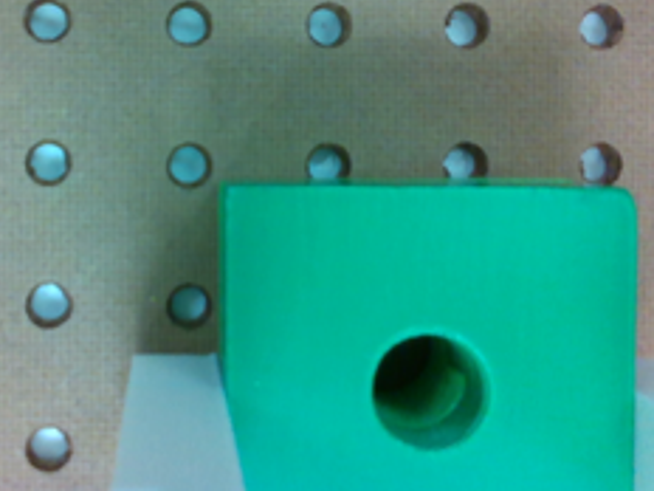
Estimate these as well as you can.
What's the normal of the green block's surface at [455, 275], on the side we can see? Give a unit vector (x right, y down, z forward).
x=0.18, y=0.13, z=-0.98
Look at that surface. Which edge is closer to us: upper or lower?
Upper
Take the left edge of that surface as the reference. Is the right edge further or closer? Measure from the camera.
Further
